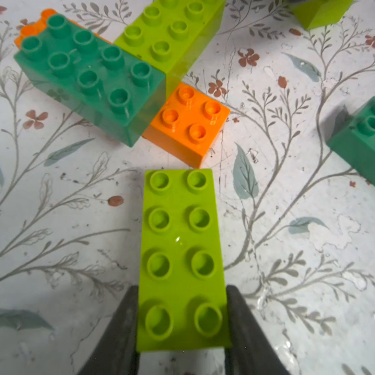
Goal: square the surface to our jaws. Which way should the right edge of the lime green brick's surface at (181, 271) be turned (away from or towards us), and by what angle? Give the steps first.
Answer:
Normal (right, down, forward): (0.00, -0.45, -0.89)
Line between the fingertips: (1.00, 0.00, 0.00)
Result: 0 deg
